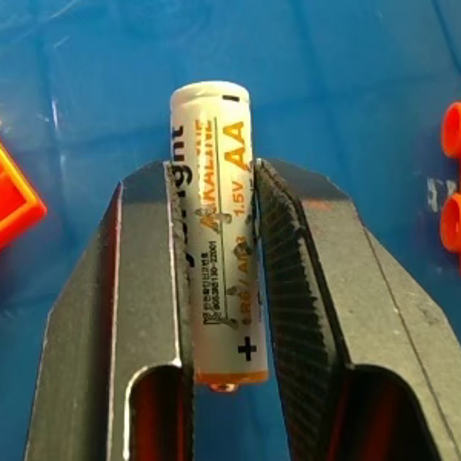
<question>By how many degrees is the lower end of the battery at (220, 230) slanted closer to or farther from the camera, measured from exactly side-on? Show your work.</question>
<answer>Ends: lower (237, 389); upper (204, 82)
Axis, upper to lower (right, down, forward): [0.10, 0.99, -0.05]
Result: closer to the camera by 3°</answer>
